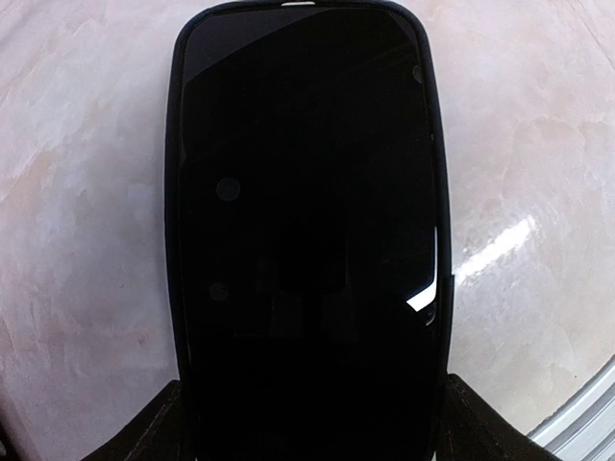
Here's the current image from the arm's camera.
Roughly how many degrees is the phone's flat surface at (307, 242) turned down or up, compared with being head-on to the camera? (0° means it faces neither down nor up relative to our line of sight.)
2 degrees down.
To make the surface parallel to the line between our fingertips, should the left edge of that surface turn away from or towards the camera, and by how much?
Turn it 1 degree away from the camera.
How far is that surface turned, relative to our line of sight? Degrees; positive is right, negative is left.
1
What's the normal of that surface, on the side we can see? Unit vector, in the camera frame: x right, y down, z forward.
(0.01, 0.00, -1.00)
